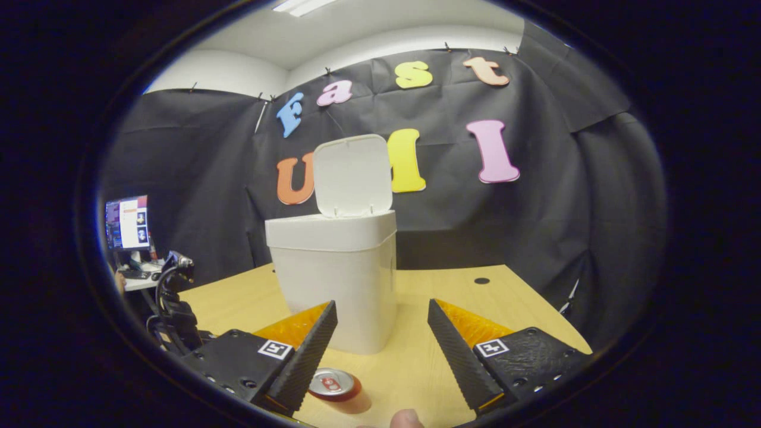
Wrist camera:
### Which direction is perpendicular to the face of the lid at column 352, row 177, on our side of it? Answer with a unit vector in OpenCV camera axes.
(-0.28, 0.12, -0.95)

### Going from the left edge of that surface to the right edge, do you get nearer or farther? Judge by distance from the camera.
Nearer.

